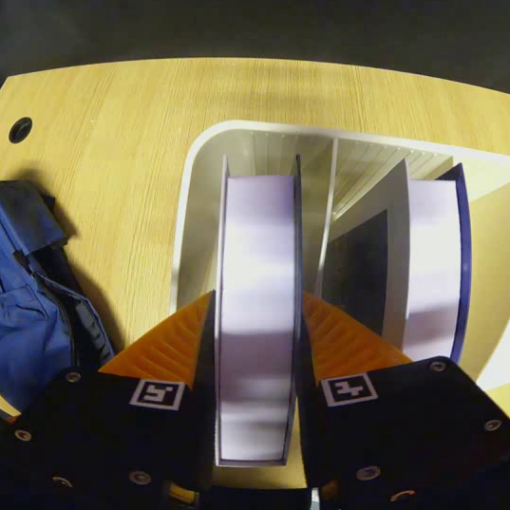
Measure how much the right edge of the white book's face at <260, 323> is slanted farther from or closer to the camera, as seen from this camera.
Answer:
1° closer
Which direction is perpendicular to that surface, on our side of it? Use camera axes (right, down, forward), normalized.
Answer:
[-0.04, -0.18, -0.98]
